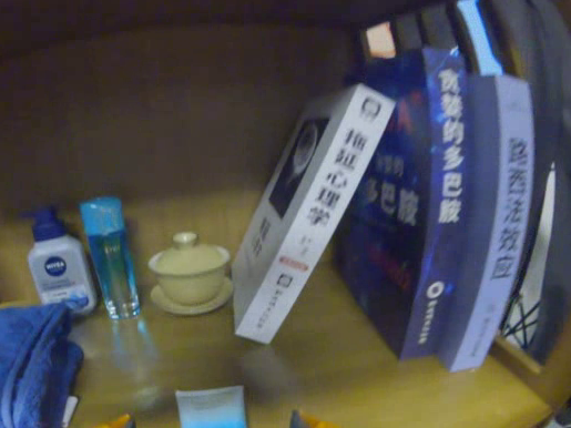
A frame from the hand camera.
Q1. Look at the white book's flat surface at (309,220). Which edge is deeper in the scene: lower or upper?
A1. The lower edge

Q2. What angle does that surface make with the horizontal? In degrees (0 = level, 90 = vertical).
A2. 85°

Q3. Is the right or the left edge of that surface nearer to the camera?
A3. The left edge

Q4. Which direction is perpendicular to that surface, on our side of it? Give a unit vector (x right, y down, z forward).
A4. (0.12, 0.17, -0.98)

